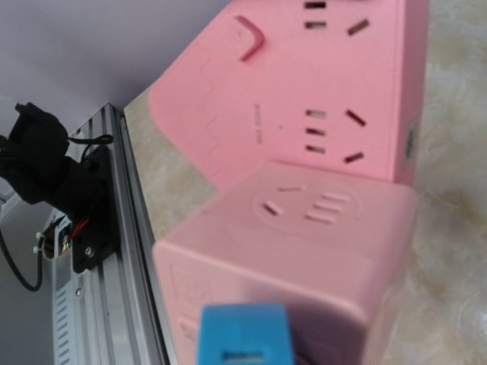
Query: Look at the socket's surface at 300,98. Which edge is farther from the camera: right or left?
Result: The left edge.
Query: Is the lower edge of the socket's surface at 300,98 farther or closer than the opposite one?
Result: Farther.
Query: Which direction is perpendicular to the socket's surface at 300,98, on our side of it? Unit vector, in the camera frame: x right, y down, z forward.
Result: (-0.60, 0.37, -0.71)
